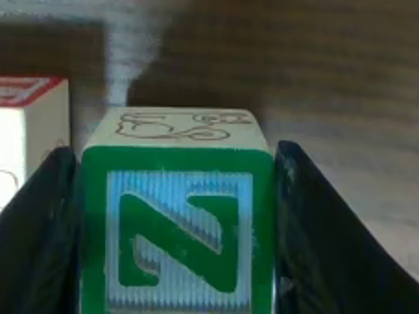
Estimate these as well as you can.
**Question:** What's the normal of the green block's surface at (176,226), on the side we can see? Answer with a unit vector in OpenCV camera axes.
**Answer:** x=0.08, y=0.13, z=-0.99

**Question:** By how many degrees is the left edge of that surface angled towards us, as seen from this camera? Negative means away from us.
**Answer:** 2

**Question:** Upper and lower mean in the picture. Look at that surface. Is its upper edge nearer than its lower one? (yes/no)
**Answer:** Yes

